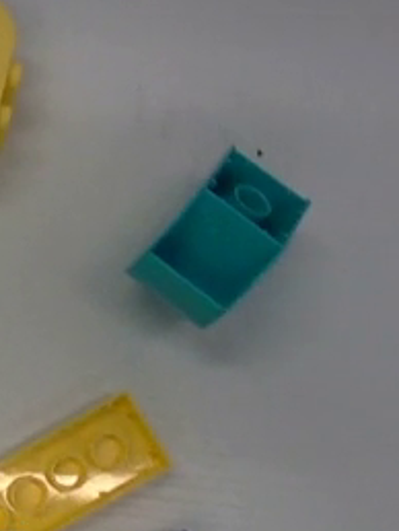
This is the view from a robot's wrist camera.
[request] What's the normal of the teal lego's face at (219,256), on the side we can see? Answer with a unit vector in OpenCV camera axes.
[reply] [0.02, 0.05, -1.00]
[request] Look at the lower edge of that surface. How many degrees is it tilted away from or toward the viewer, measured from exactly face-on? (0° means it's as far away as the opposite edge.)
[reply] away by 2°
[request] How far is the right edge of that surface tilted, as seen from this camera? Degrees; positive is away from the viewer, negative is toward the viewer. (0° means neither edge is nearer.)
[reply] 2
